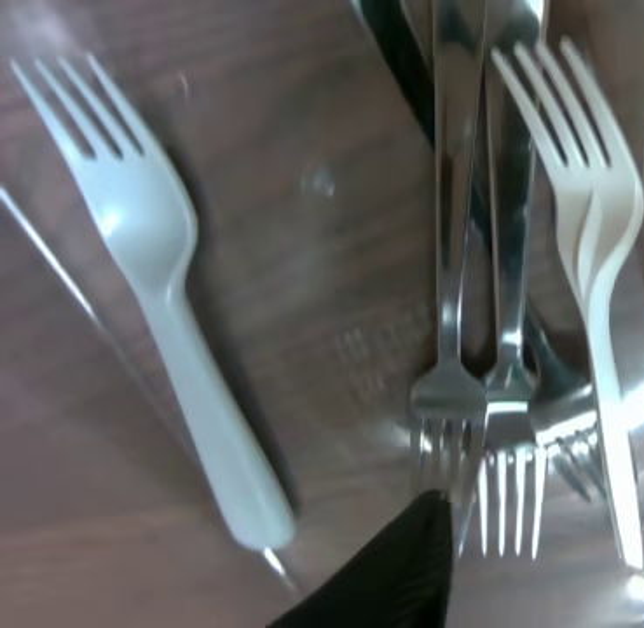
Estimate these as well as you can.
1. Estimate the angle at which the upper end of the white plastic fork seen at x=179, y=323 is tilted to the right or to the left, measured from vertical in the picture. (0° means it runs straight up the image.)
left by 21 deg
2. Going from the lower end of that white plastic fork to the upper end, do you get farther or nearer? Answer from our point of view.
nearer
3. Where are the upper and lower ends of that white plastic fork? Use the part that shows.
x=76, y=57 and x=268, y=553
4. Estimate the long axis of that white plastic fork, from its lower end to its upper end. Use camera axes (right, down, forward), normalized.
(-0.21, -0.89, -0.40)
